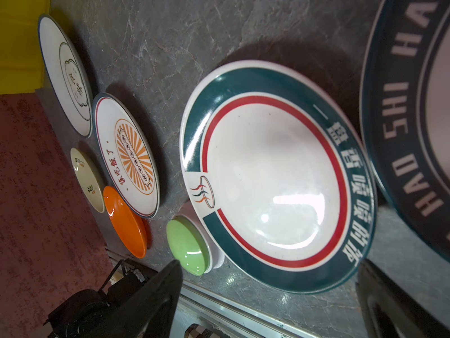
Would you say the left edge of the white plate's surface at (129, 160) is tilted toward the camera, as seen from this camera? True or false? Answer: false
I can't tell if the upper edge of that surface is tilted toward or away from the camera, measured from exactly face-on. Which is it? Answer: toward the camera
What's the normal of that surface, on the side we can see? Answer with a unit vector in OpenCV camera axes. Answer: (-0.69, 0.33, -0.65)
